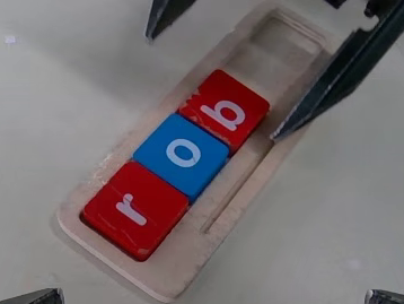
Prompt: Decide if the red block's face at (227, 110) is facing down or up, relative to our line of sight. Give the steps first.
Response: Normal (right, down, forward): x=0.18, y=-0.57, z=-0.80
Result: Up

